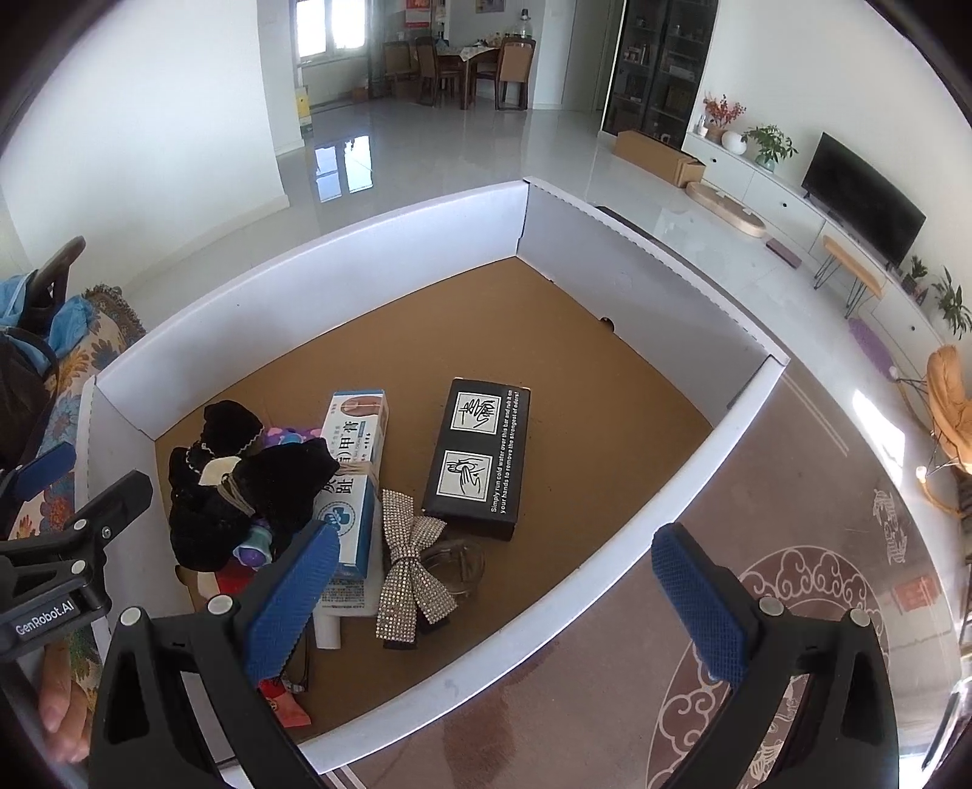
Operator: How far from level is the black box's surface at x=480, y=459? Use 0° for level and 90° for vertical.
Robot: 2°
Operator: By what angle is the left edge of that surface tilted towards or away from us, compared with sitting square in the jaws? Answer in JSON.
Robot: {"direction": "towards", "degrees": 2}
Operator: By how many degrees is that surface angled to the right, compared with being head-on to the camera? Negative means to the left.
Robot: 1
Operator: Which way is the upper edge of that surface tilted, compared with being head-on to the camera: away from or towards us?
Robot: Away
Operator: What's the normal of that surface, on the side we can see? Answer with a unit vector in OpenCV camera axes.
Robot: (0.03, -0.57, -0.82)
